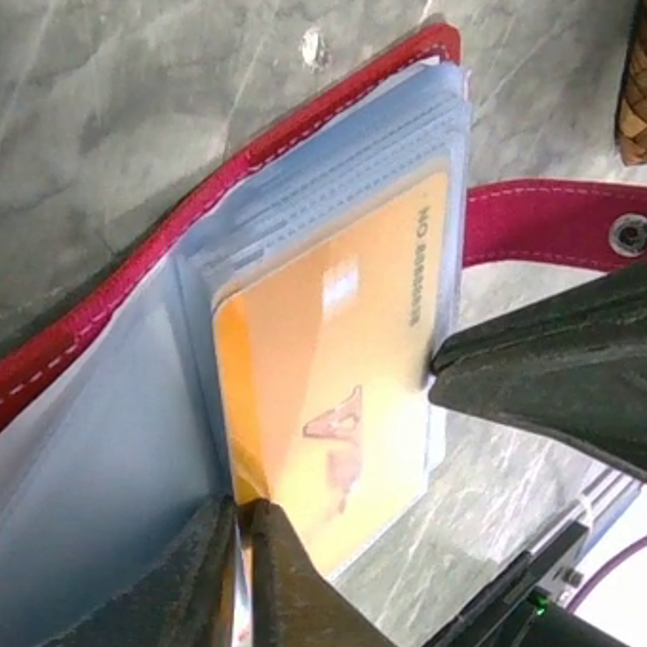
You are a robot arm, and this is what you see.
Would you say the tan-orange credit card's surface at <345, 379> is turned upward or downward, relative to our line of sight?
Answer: Down
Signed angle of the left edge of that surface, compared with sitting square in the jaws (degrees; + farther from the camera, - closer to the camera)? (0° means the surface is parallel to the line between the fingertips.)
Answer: -44
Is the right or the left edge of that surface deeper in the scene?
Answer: Right
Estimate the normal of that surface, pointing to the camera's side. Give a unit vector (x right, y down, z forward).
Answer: [0.72, 0.38, -0.58]
